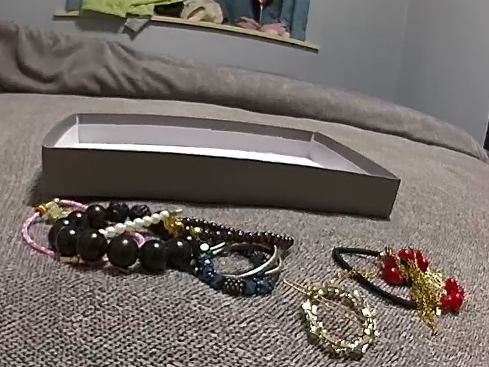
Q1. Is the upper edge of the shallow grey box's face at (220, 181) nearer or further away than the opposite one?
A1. Nearer

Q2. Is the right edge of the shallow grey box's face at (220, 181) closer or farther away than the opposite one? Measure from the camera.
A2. Farther away

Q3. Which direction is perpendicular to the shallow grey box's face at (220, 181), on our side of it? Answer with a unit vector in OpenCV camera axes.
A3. x=0.26, y=0.32, z=-0.91

